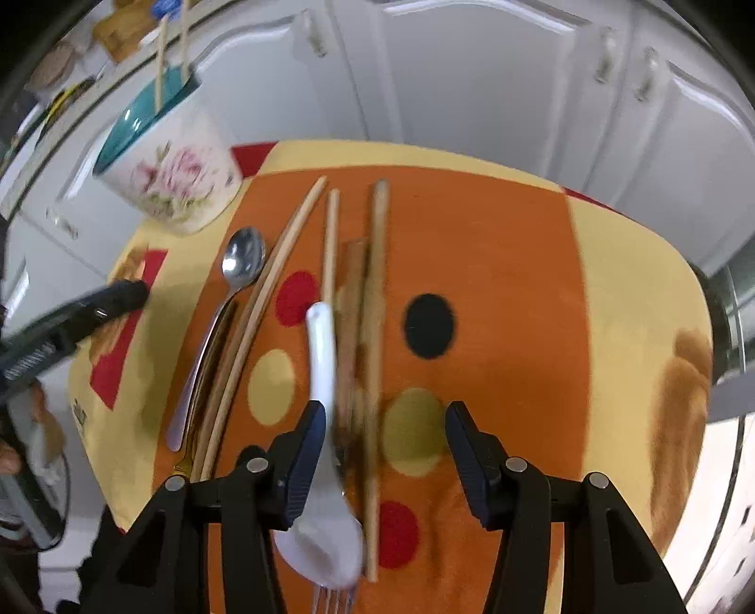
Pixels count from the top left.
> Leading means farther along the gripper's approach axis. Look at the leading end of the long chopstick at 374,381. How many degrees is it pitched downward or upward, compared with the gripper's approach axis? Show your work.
Ends: upper 379,179; lower 370,582
Axis, lower to upper (right, down, forward): x=0.02, y=-0.90, z=0.44
Fingers: x=0.01, y=-0.16, z=0.99
Result: Upward by 55 degrees
